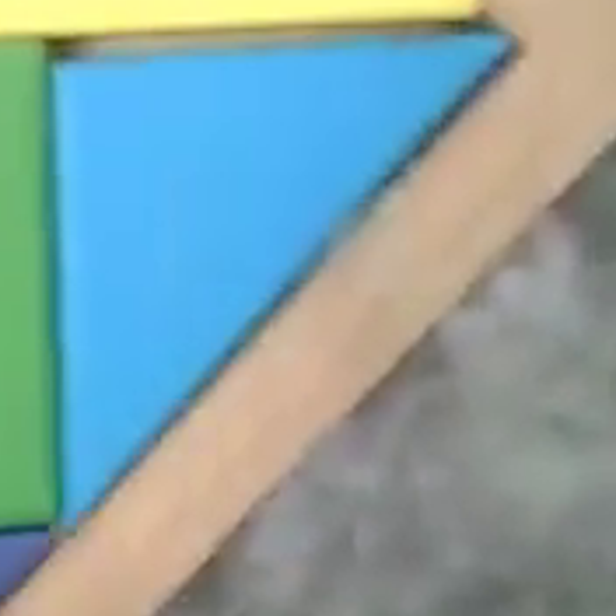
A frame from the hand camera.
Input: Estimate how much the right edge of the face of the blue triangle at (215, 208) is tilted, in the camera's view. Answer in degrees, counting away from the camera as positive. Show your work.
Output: Normal (right, down, forward): (0.40, 0.12, -0.91)
Result: 20
